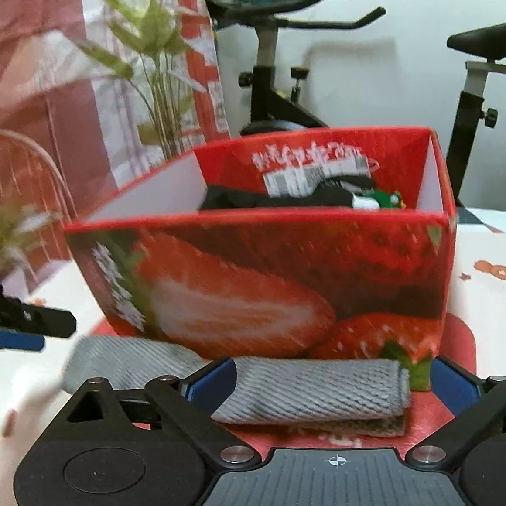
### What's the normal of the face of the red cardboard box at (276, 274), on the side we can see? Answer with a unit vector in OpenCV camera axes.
x=-0.43, y=0.52, z=-0.73

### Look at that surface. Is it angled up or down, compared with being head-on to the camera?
Down.

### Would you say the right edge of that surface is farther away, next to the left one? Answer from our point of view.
No.

